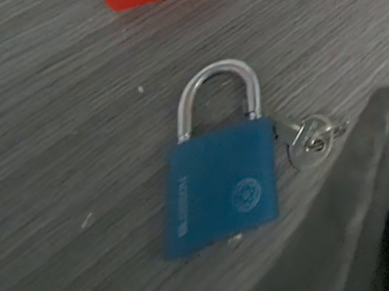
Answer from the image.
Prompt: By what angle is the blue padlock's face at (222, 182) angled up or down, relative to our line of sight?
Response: 9° up

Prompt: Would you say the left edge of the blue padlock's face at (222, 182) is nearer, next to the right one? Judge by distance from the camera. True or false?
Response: false

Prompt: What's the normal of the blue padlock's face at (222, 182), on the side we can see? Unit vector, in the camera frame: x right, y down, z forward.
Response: [-0.22, -0.21, -0.95]

